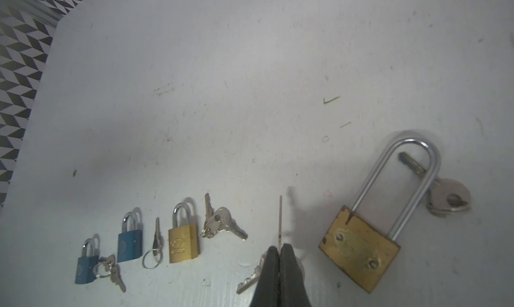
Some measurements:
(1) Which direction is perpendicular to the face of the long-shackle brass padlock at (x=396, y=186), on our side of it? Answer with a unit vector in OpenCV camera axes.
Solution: x=-0.53, y=-0.20, z=-0.83
